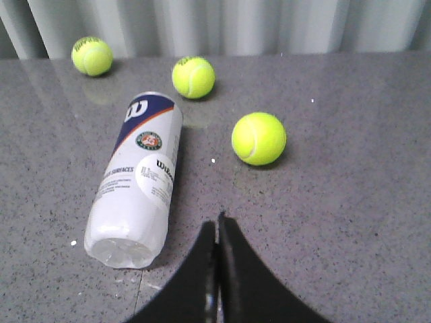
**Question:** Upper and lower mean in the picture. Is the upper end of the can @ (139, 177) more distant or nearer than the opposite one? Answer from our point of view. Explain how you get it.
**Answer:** Ends: upper (155, 92); lower (121, 268)
Axis, lower to upper (right, down, forward): x=-0.01, y=-0.74, z=0.67
Result: more distant

